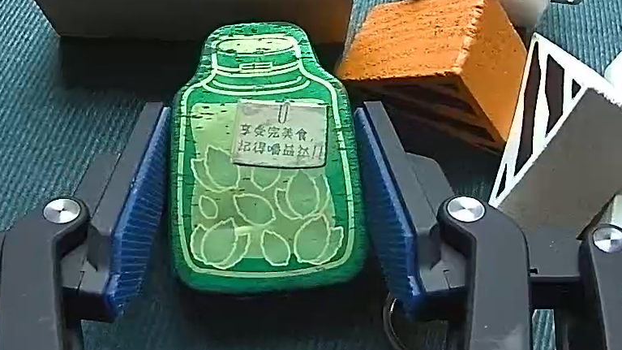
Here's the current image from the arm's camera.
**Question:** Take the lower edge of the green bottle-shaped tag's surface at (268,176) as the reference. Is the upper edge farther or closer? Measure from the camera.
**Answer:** Farther

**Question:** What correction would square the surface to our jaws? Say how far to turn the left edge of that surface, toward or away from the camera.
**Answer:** Turn it toward the camera by 1°

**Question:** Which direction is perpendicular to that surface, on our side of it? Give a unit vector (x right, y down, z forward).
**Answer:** x=0.06, y=-0.24, z=-0.97

